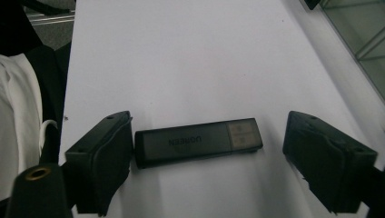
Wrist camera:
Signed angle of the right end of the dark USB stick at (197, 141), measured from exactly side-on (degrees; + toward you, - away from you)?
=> -6
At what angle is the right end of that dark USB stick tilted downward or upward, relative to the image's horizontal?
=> up by 9 degrees
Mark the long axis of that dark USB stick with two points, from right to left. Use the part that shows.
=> (260, 132) and (135, 151)
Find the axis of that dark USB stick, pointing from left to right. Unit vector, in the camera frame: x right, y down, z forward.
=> (0.99, -0.14, 0.09)
